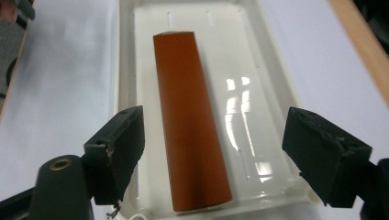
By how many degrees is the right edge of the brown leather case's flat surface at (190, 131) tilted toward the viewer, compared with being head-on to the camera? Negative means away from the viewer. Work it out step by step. Normal (right, down, forward): (0.04, -0.41, -0.91)
Result: -1
